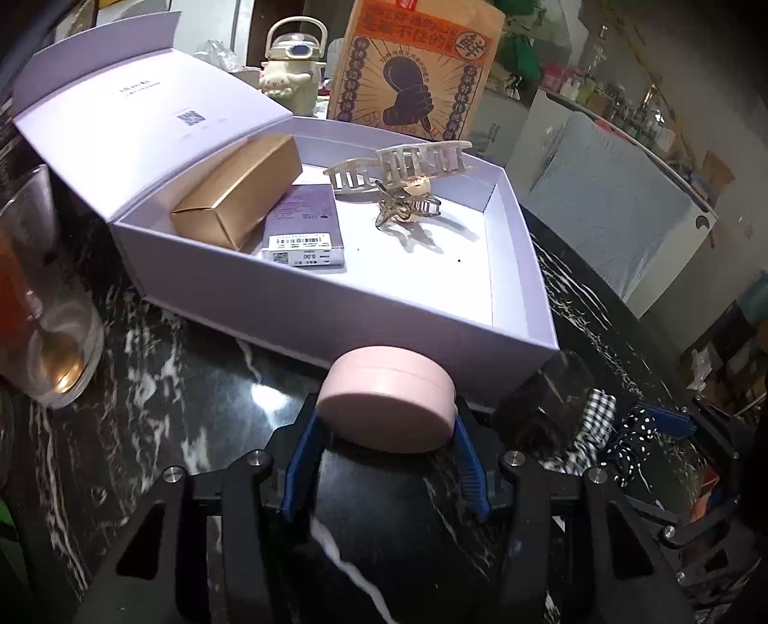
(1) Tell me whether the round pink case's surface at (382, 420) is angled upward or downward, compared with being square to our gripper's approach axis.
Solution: Downward
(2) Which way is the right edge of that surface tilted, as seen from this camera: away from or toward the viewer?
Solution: Toward the viewer
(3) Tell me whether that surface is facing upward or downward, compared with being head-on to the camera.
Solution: Downward
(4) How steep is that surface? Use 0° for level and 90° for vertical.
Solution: 85°
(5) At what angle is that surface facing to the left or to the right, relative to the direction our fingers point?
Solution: 12° to the left
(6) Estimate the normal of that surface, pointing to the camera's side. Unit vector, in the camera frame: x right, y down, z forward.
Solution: (-0.18, 0.68, -0.71)
